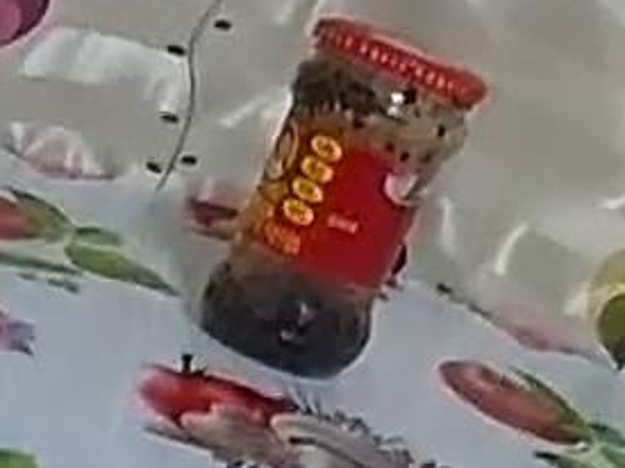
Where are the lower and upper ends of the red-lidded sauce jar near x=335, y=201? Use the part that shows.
x=270, y=365 and x=400, y=39
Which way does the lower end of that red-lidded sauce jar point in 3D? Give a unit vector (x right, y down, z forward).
x=-0.34, y=0.91, z=0.24
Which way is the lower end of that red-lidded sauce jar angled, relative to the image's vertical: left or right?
Left.
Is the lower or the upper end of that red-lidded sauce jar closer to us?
Upper.
